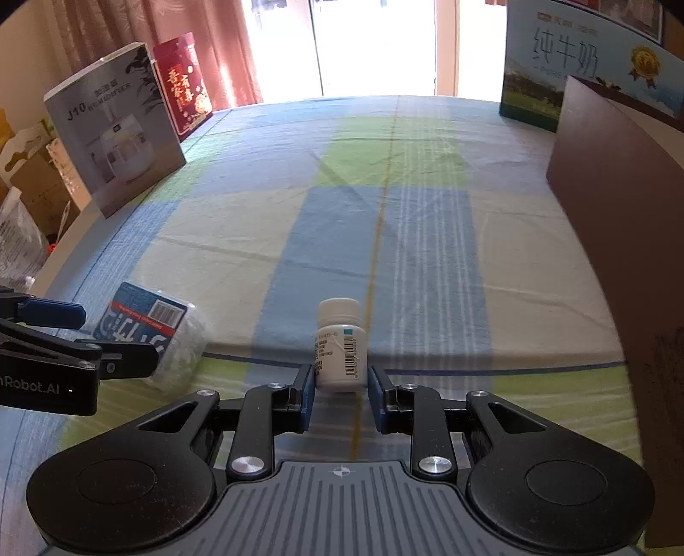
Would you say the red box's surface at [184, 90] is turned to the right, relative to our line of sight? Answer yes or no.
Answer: Yes.
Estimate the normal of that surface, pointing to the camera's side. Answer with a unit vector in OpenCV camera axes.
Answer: [0.97, 0.14, -0.18]
